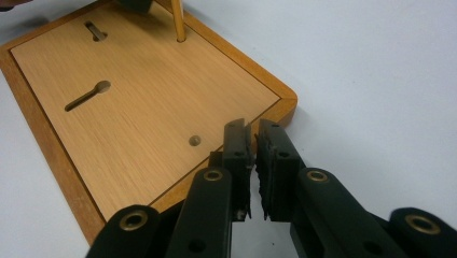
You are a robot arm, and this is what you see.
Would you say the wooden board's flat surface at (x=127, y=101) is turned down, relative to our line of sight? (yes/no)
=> no
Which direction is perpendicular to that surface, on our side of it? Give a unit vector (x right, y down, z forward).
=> (-0.05, -0.50, -0.86)
